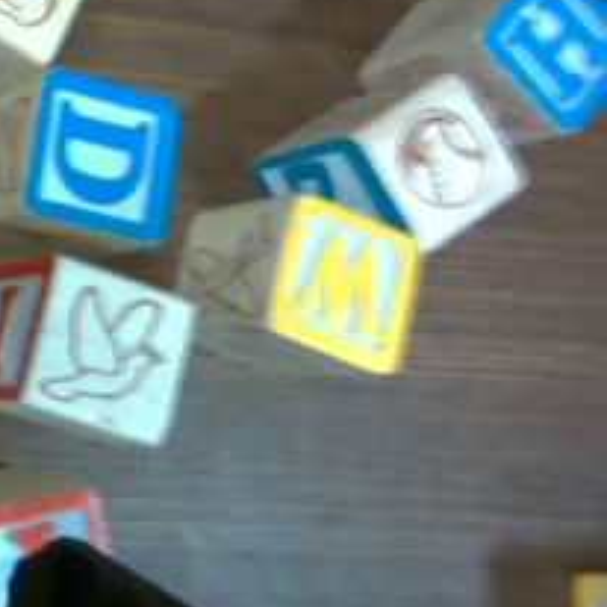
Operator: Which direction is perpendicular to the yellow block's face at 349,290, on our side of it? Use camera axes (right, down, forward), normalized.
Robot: x=0.63, y=-0.07, z=-0.77
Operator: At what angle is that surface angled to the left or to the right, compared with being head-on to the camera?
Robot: to the right by 41°
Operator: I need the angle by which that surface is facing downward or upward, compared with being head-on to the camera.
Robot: upward by 6°
